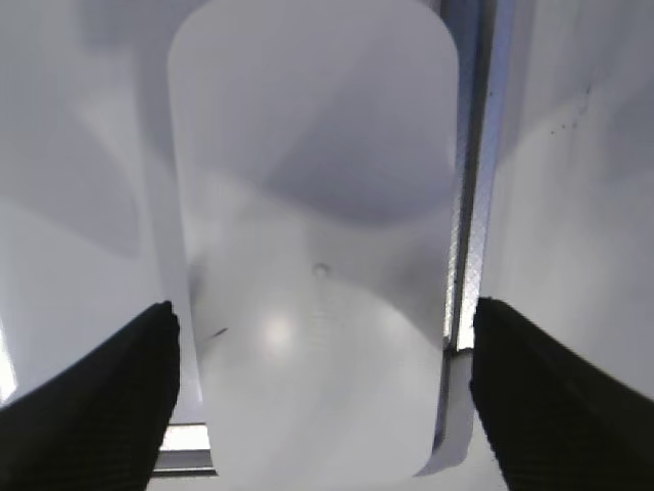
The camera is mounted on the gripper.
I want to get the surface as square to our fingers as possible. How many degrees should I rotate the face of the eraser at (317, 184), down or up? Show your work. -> Normal (right, down, forward): [0.05, 0.29, -0.96]
Fingers: [-0.02, -0.45, 0.89]
Result: turn it down by 10°
